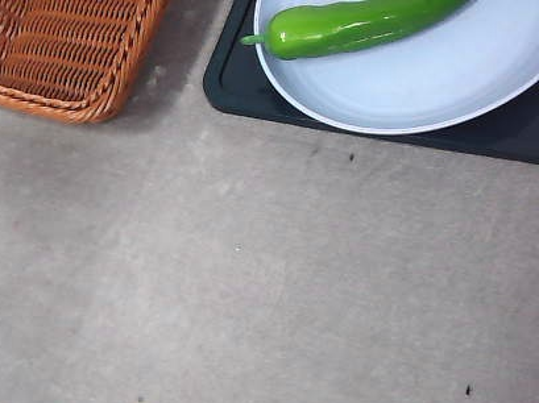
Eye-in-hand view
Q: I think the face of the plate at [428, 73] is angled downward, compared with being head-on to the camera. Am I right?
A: No
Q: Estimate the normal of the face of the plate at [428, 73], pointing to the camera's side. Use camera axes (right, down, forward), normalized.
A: [-0.20, -0.43, -0.88]
